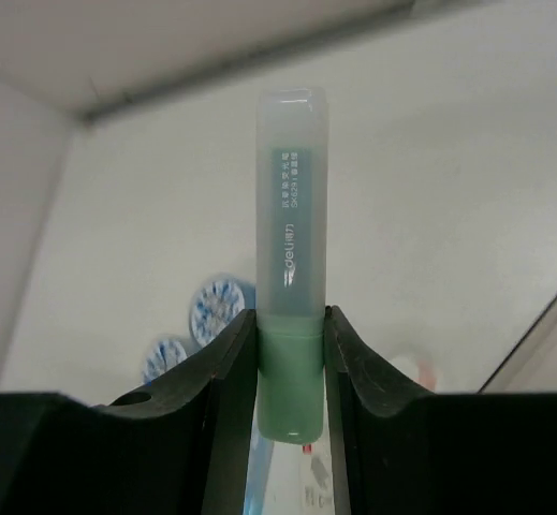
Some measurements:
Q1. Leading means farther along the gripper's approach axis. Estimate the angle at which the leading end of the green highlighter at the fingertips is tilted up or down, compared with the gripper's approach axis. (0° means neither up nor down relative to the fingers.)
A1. 41° up

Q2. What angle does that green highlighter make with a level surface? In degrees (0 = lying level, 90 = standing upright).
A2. 16°

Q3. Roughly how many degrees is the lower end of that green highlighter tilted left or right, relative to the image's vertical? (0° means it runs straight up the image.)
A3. 0°

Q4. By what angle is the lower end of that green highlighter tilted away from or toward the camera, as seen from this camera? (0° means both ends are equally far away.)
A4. 2° away from the camera

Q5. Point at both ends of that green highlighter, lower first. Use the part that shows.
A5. column 292, row 443 and column 292, row 87

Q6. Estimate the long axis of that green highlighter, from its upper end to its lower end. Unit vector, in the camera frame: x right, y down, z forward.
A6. x=0.00, y=1.00, z=0.02

